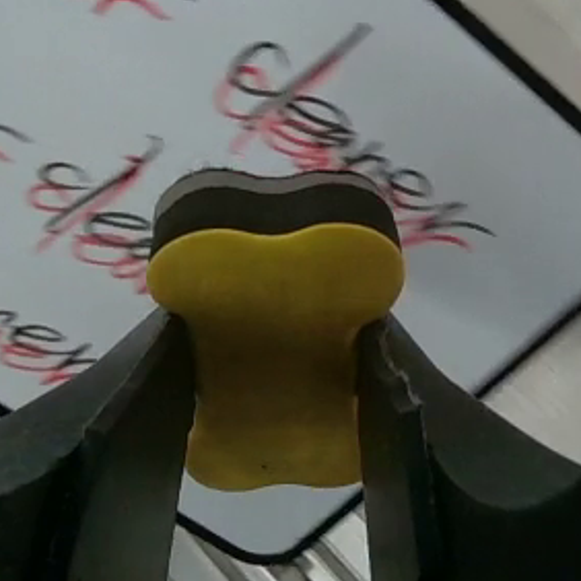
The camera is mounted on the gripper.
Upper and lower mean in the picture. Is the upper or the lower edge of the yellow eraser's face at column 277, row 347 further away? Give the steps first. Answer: Normal (right, down, forward): x=0.06, y=0.62, z=-0.78
Result: The lower edge.
